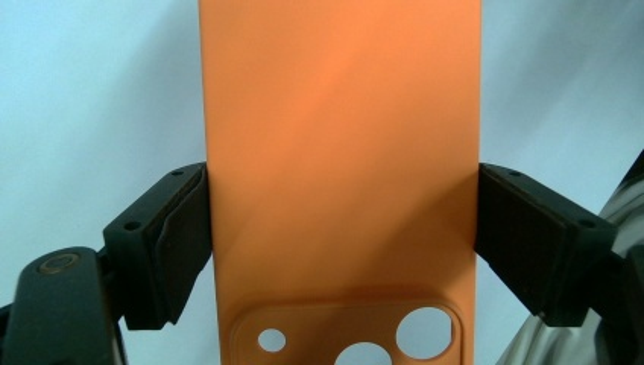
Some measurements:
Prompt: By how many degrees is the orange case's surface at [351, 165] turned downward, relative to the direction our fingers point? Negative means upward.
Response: -12

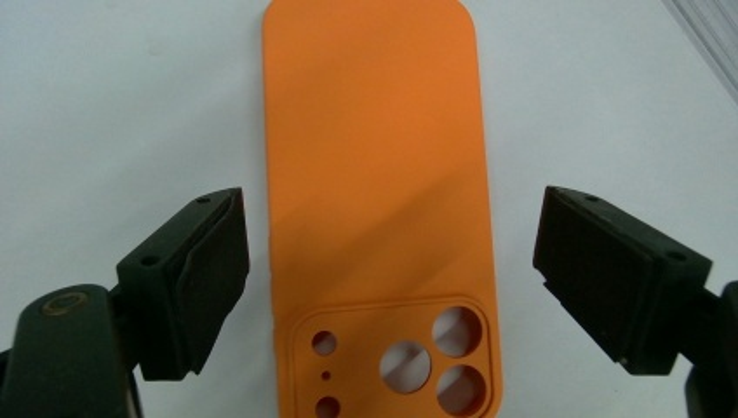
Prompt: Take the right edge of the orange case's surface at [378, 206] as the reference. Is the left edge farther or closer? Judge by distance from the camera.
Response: Closer.

